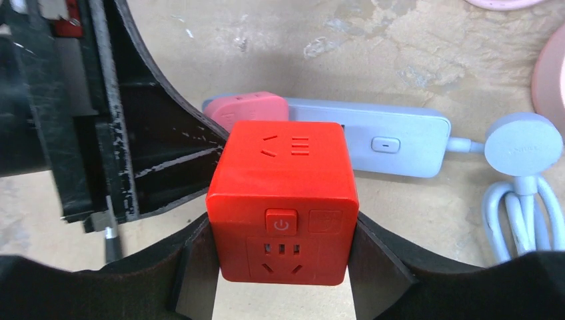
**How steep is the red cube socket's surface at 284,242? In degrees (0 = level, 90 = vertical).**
29 degrees

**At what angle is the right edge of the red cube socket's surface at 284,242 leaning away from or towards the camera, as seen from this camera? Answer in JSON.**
{"direction": "towards", "degrees": 4}

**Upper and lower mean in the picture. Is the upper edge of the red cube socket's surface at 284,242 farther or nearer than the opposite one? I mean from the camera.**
nearer

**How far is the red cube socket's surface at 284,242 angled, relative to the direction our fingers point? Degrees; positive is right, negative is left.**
-2

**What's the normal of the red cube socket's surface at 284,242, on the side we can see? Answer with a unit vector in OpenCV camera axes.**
x=-0.05, y=0.53, z=-0.85

